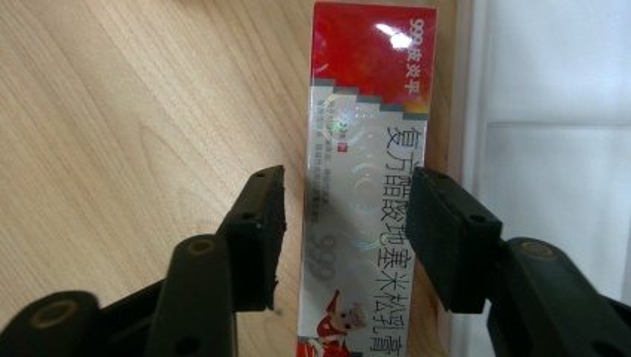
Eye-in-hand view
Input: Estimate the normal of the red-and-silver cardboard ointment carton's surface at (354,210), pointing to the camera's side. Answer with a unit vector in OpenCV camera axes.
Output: (-0.04, 0.13, -0.99)
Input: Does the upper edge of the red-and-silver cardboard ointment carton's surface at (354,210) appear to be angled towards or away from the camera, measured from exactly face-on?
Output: towards the camera
